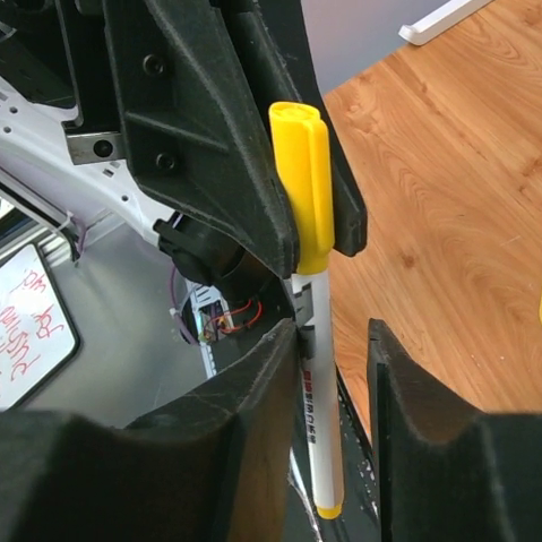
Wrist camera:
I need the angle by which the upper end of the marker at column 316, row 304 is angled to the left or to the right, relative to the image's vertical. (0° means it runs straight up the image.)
4° left
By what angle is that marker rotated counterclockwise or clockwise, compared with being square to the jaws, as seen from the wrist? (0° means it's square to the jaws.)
2° CCW
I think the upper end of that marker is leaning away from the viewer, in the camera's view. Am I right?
no
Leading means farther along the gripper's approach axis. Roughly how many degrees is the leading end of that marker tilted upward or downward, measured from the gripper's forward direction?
67° up
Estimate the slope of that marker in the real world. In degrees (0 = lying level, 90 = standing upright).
55°
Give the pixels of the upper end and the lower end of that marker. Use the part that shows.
column 302, row 101 and column 330, row 519
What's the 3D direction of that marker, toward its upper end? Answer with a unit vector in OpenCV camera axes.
x=-0.10, y=-0.89, z=-0.44
